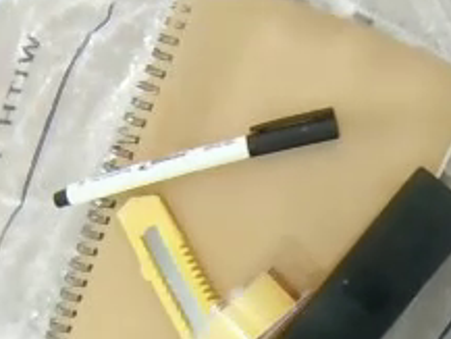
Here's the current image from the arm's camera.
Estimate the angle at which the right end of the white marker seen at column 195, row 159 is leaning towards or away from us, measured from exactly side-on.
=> Towards us by 20°.
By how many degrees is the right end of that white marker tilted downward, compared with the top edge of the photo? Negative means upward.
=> -16
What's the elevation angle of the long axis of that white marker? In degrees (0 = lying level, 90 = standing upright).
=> 3°.
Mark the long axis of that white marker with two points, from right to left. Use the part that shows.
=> column 337, row 124 and column 55, row 203
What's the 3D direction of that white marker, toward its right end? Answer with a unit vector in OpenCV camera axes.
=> (0.92, -0.24, -0.30)
